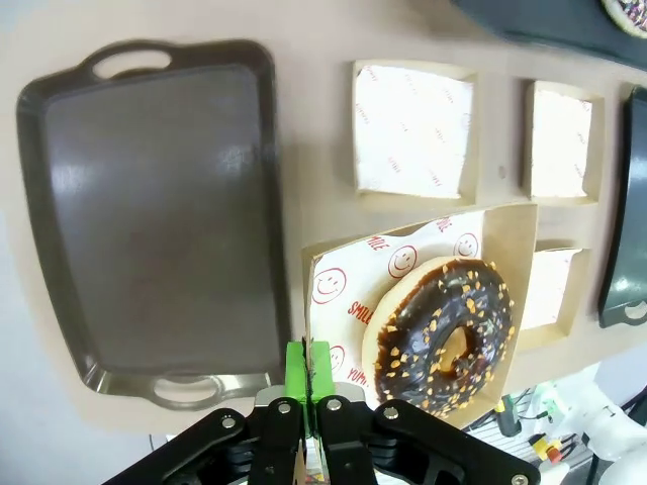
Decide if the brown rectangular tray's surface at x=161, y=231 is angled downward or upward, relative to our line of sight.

down

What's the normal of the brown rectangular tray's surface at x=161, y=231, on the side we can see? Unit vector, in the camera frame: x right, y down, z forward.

(0.14, 0.31, -0.94)

